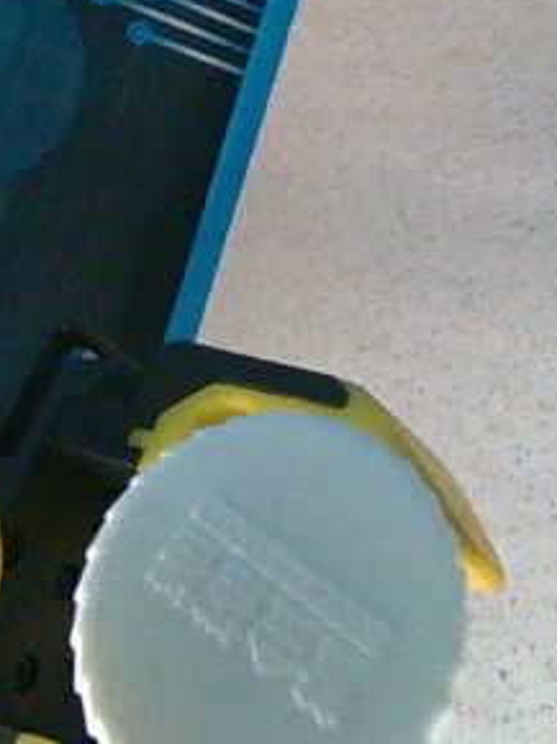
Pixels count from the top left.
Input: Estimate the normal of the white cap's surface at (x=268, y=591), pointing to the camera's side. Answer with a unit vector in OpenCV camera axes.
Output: (-0.06, -0.32, -0.95)
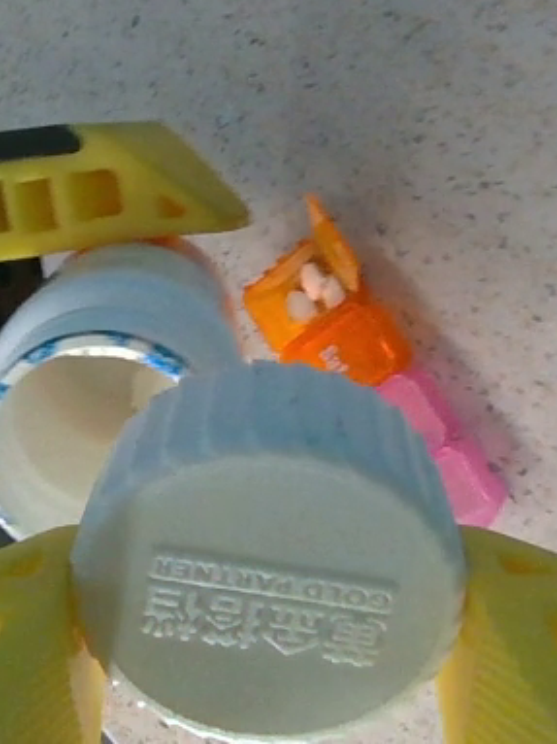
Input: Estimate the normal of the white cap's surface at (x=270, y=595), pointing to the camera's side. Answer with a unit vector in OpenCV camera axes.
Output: (-0.02, 0.41, -0.91)
